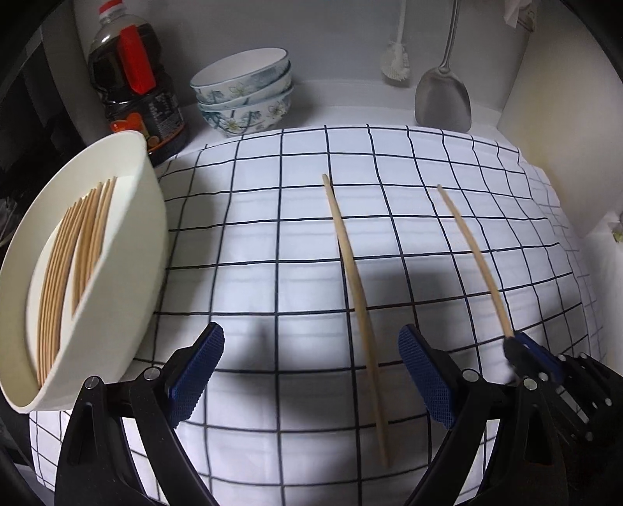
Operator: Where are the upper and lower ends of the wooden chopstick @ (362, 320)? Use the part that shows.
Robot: (326, 173) and (388, 467)
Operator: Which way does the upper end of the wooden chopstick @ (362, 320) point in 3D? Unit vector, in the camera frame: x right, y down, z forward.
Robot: [-0.14, -0.85, 0.50]
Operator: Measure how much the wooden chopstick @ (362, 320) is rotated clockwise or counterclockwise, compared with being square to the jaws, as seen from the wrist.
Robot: CCW by 11°
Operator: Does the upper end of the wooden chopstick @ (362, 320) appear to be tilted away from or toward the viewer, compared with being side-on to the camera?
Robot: away
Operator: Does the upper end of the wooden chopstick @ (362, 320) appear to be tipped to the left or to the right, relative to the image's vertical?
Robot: left
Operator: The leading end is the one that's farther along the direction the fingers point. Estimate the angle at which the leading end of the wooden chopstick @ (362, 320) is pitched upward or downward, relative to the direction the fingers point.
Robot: up by 46°
